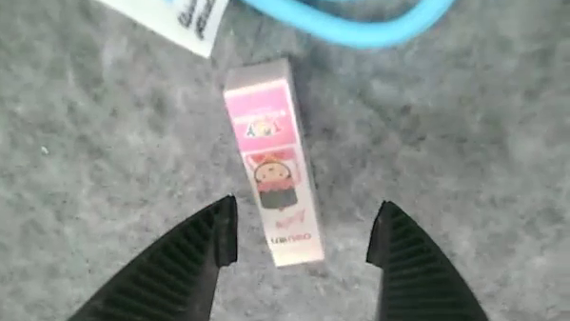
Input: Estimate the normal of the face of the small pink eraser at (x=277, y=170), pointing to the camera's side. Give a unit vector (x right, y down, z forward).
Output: x=0.00, y=0.54, z=-0.84
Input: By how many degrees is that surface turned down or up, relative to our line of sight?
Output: 34° down
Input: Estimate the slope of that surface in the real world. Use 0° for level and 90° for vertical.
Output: 4°
